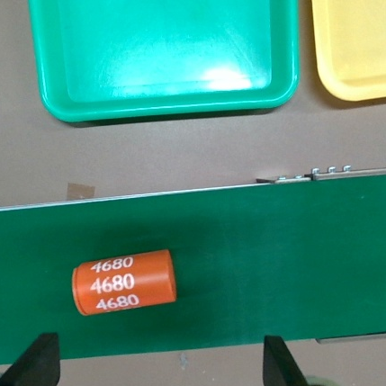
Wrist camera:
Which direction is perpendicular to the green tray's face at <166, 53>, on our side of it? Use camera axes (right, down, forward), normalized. x=0.02, y=0.08, z=-1.00
